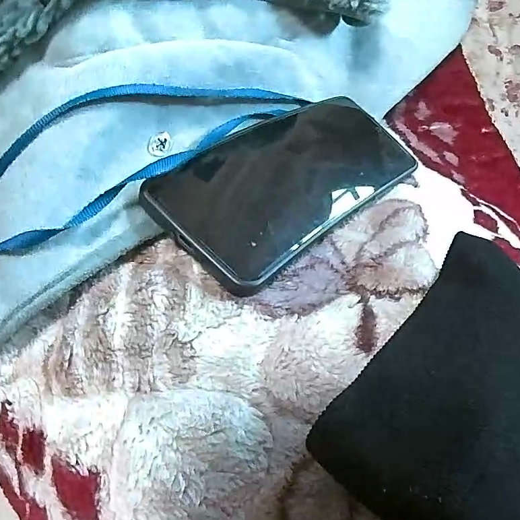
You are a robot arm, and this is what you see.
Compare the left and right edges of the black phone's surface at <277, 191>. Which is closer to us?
Left.
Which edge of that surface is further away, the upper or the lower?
Upper.
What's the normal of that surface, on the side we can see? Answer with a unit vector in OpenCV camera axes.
x=0.28, y=-0.56, z=-0.78
